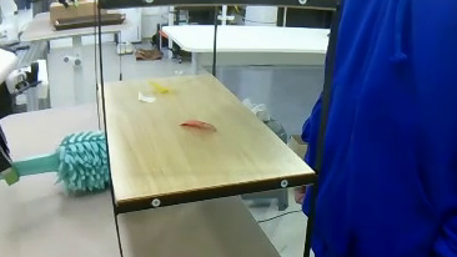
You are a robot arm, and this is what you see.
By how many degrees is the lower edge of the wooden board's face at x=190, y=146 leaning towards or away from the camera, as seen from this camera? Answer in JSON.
{"direction": "towards", "degrees": 66}
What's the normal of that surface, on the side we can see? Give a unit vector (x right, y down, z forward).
(0.03, -0.93, -0.37)
